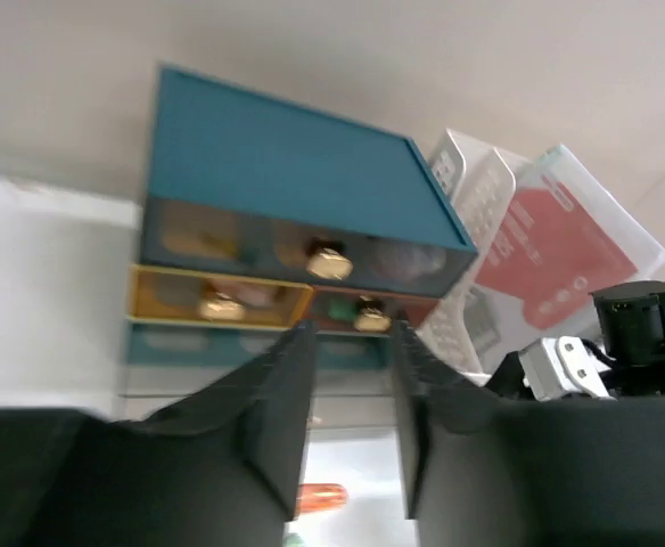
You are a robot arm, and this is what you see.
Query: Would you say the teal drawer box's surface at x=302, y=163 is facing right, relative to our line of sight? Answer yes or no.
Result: Yes.
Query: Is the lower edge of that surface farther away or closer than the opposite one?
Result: Closer.
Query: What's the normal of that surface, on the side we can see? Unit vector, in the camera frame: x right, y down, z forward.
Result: (0.36, -0.68, -0.64)
